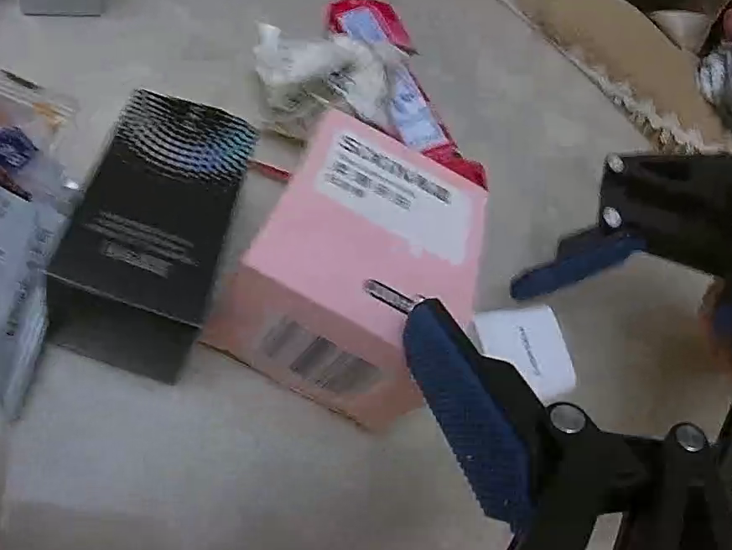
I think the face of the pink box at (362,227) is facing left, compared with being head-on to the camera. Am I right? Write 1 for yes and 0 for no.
0
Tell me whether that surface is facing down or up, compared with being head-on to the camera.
Up.
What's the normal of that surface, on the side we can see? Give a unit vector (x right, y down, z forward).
(0.45, -0.52, -0.73)
